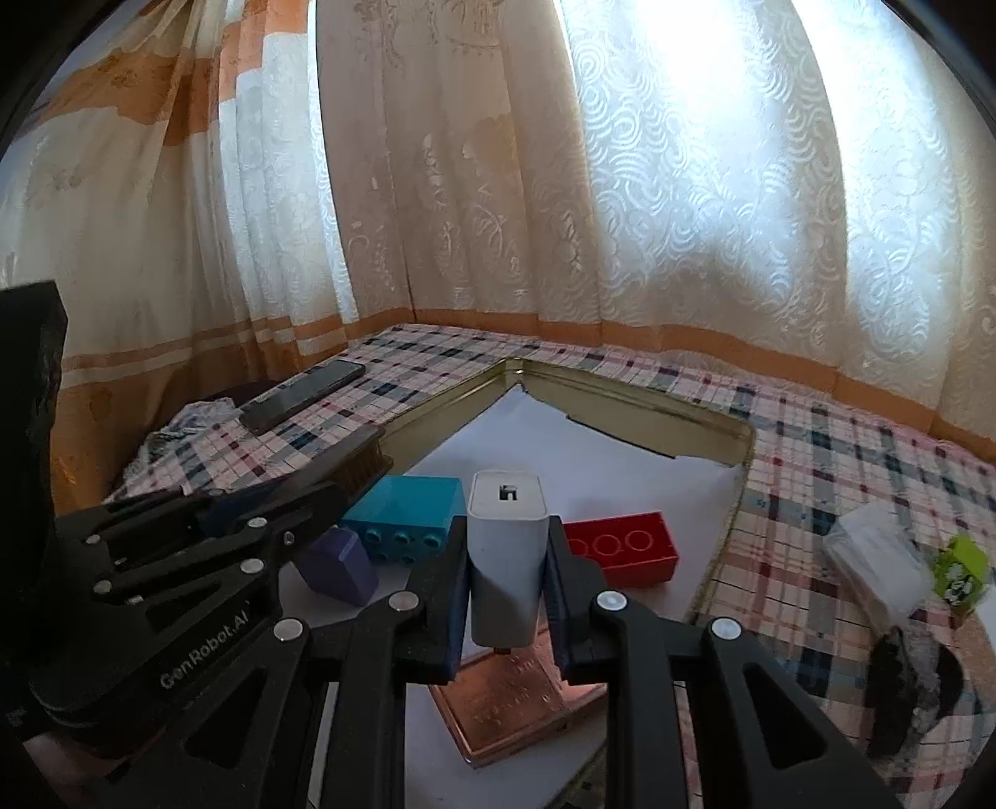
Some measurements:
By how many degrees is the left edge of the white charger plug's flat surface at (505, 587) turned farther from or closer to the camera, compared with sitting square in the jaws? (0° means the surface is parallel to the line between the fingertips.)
2° farther from the camera.
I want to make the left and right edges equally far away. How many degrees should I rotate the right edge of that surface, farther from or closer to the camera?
Turn it 1° farther from the camera.
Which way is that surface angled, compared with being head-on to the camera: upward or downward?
Downward.
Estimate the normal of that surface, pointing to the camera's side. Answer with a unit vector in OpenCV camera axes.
(-0.04, 0.16, -0.99)
